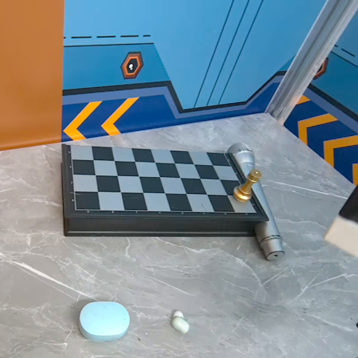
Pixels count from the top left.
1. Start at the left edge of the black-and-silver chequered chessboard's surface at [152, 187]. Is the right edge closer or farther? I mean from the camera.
Farther.
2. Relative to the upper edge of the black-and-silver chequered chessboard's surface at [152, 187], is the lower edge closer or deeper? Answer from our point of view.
Closer.
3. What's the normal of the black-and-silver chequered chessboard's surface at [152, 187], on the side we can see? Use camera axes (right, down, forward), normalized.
x=0.31, y=-0.75, z=-0.59
